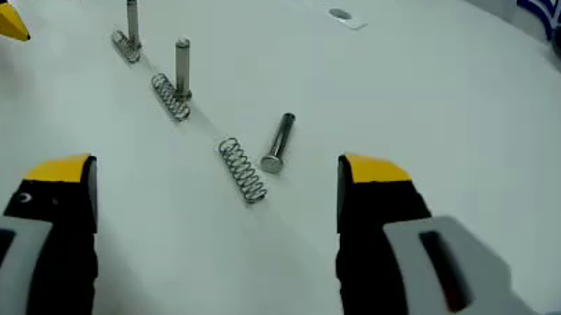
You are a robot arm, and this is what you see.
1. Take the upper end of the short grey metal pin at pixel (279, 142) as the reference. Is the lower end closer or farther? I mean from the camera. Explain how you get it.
Ends: lower (268, 172); upper (290, 113)
Axis, upper to lower (right, down, forward): x=-0.24, y=0.72, z=-0.65
Result: Closer
